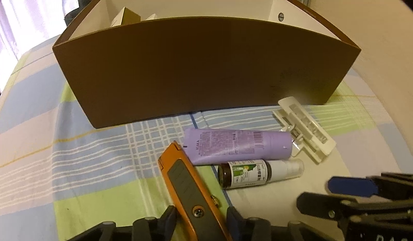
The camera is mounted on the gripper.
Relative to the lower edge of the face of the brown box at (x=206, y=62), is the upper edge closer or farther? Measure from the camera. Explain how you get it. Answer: Normal (right, down, forward): [0.22, 0.77, -0.59]
Result: closer
